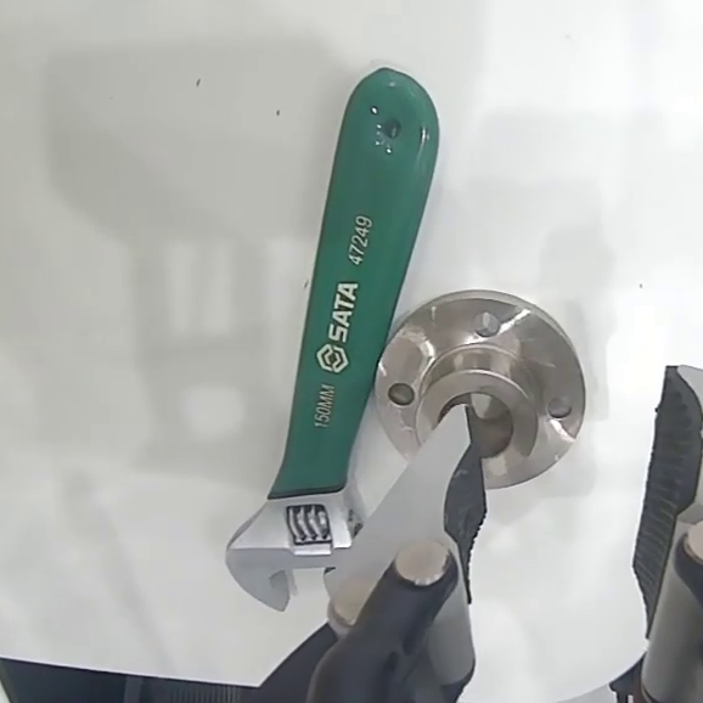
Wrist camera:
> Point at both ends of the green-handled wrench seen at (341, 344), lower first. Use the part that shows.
(292, 610) and (397, 72)
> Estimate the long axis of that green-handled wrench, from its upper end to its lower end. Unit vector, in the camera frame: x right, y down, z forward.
x=-0.19, y=0.91, z=0.37
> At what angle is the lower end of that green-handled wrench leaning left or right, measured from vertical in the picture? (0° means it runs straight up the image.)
11° left.
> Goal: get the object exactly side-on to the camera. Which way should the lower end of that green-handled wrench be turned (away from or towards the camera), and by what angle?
Turn it 26° towards the camera.
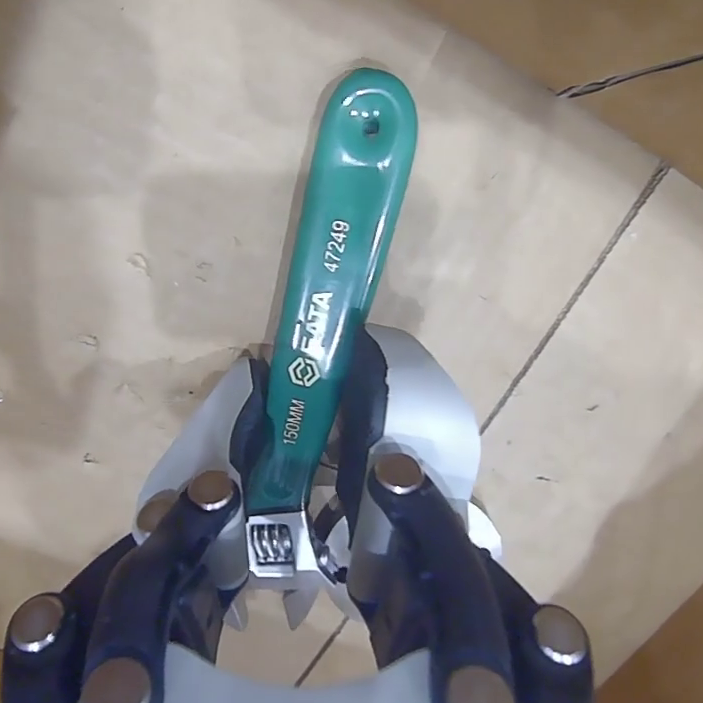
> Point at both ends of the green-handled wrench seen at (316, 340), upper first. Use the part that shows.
(380, 70) and (255, 597)
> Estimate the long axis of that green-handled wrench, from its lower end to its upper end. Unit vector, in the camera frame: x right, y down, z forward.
x=0.24, y=-0.94, z=-0.23
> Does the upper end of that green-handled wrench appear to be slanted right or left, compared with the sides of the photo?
Right.
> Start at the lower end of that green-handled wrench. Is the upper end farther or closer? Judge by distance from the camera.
Closer.
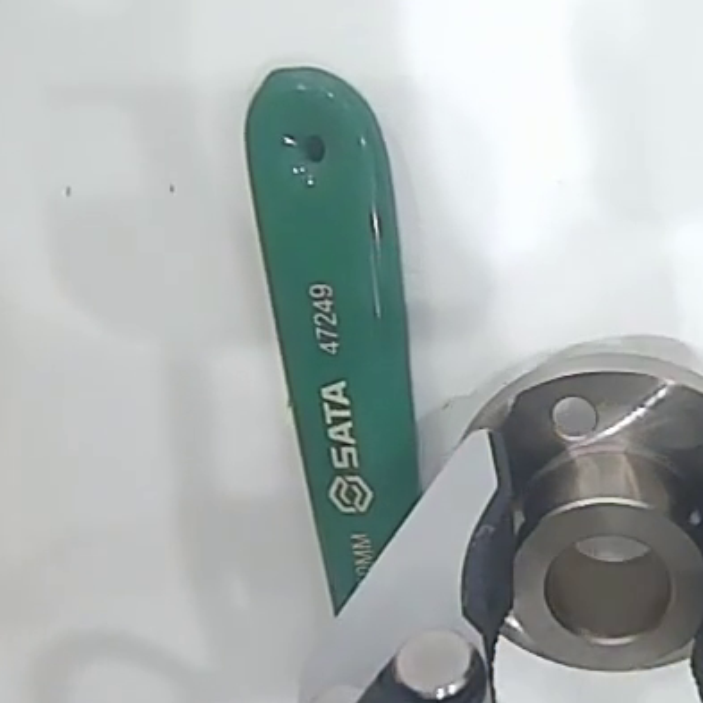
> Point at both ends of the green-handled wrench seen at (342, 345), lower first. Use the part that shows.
(380, 601) and (303, 68)
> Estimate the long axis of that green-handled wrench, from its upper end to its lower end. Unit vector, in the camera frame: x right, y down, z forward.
x=0.12, y=0.96, z=0.27
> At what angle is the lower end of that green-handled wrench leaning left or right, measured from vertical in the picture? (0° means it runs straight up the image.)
8° right.
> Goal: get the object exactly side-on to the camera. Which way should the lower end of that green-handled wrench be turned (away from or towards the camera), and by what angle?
Turn it 17° towards the camera.
